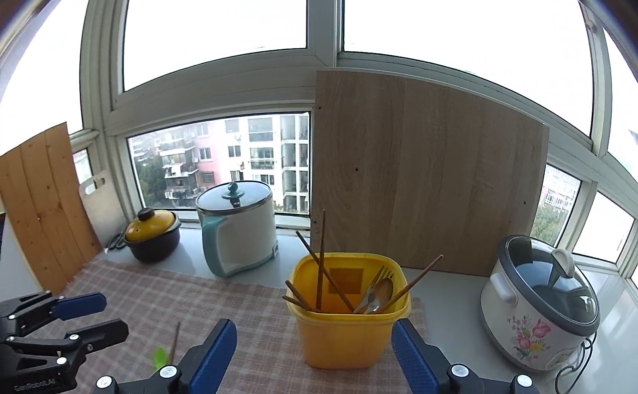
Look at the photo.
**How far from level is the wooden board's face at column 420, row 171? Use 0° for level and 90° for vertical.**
81 degrees

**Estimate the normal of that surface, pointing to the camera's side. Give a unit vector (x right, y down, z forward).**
x=-0.16, y=0.23, z=-0.96

